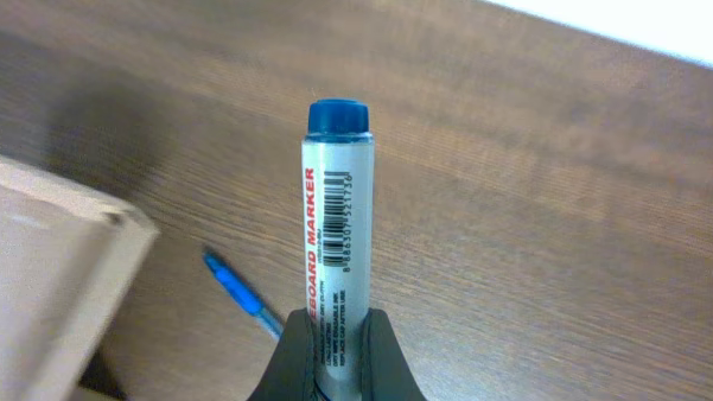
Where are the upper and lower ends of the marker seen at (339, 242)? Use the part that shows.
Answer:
(337, 99) and (341, 400)
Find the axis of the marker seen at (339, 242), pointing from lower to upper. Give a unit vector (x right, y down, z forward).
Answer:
[0.00, -0.96, -0.28]
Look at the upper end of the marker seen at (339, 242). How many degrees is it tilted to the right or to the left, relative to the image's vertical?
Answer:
Left by 1°.
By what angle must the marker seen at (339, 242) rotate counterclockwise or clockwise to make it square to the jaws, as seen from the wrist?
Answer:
Turn it CW by 1°.
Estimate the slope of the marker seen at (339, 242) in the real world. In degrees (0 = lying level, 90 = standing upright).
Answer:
21°.
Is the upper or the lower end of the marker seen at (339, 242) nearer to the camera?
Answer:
Upper.
